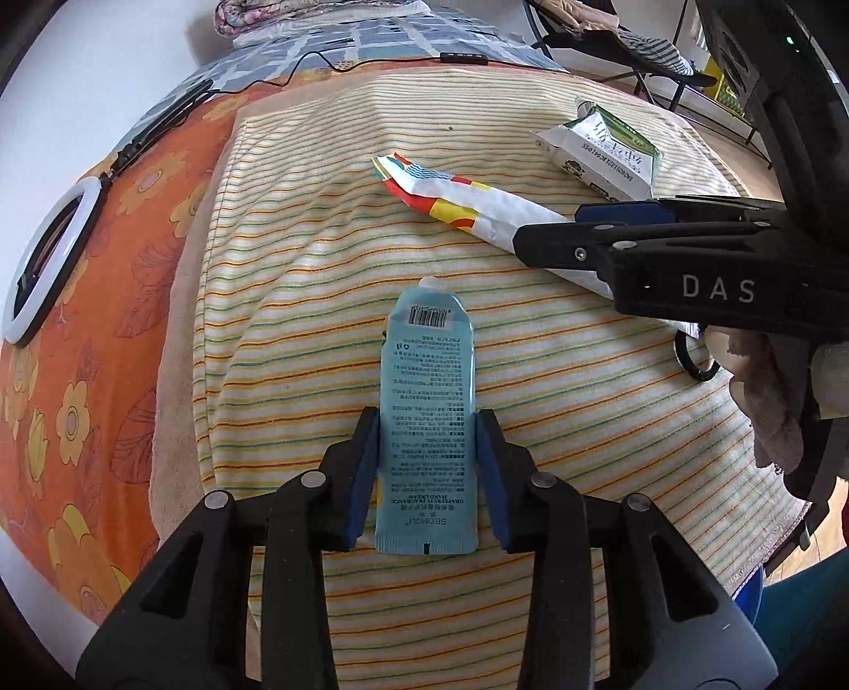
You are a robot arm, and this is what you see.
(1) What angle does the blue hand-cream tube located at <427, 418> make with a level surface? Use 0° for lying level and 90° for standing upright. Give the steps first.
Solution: Ends: upper <425, 277>; lower <428, 556>
Axis, lower to upper (right, down, forward): (-0.01, -0.95, 0.32)
Up: (0.02, -0.39, -0.92)
Result: 4°
